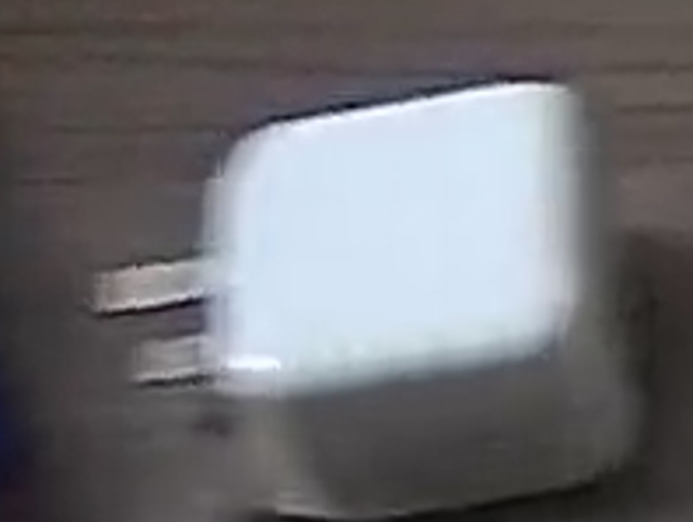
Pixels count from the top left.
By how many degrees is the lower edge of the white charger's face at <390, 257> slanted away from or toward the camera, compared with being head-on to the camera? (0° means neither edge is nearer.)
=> toward the camera by 38 degrees
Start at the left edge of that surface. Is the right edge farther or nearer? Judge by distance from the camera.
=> nearer
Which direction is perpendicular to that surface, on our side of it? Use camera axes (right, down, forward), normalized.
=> [-0.29, -0.59, -0.75]
